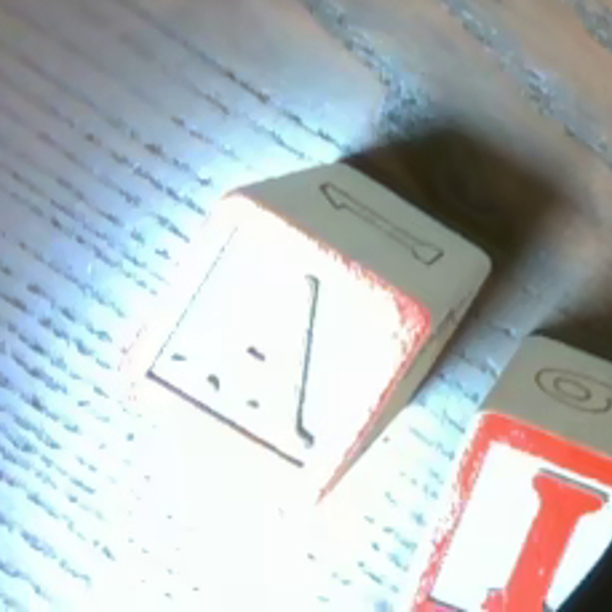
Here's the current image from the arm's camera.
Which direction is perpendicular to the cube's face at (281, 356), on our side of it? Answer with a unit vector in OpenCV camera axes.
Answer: x=-0.42, y=0.24, z=-0.88
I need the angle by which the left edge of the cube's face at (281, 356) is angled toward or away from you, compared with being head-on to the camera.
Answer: away from me by 27°
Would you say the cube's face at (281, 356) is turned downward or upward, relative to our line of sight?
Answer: downward
